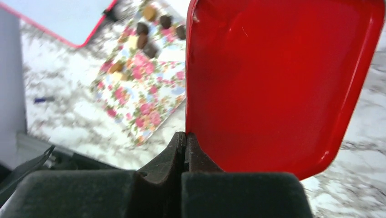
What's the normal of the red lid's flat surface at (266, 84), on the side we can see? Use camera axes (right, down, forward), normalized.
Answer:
(0.32, 0.29, -0.90)
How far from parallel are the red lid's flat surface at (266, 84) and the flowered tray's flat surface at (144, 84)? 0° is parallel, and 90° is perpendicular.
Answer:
41°
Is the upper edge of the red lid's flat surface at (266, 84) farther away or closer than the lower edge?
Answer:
closer
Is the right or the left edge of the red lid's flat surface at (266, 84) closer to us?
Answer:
left
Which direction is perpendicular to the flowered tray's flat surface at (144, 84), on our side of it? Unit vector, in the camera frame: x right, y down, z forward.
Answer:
(-0.37, 0.17, -0.91)
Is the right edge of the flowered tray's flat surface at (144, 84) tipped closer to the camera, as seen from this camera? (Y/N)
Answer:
Y
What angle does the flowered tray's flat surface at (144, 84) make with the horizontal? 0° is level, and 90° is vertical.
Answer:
0°
